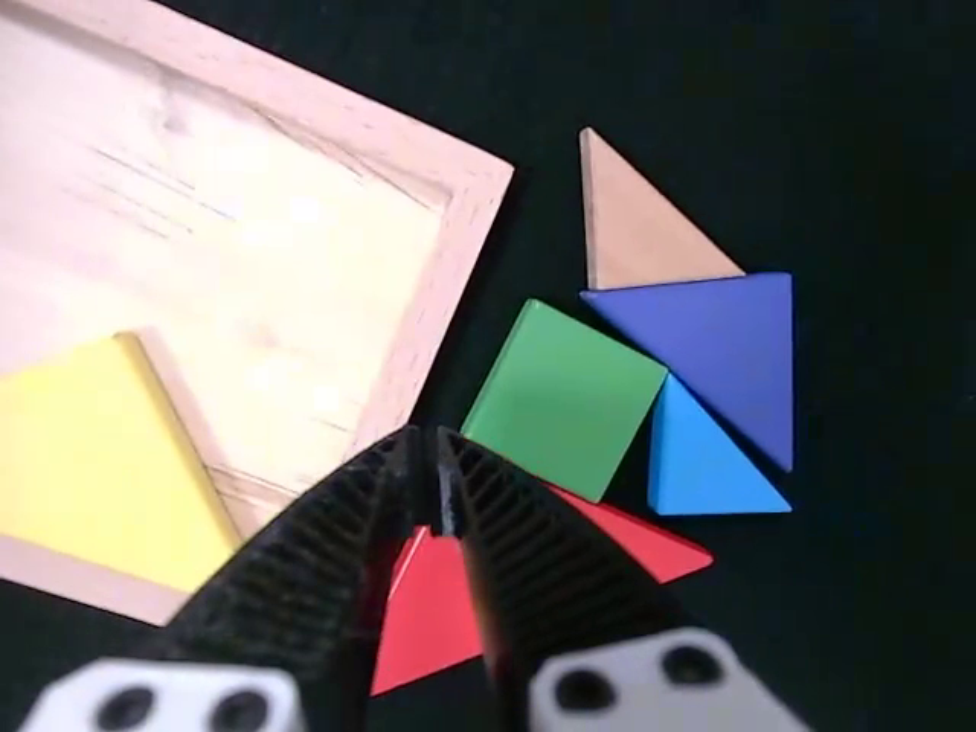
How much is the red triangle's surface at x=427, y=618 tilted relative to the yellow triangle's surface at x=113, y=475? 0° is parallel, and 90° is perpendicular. 3 deg
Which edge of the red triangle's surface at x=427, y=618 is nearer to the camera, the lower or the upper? the upper edge
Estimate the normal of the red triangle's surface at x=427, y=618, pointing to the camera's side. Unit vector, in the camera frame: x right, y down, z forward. (0.09, 0.17, -0.98)
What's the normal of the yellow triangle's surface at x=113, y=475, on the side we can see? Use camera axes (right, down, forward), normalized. (0.12, 0.13, -0.98)
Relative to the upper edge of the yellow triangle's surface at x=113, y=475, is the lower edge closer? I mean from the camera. no
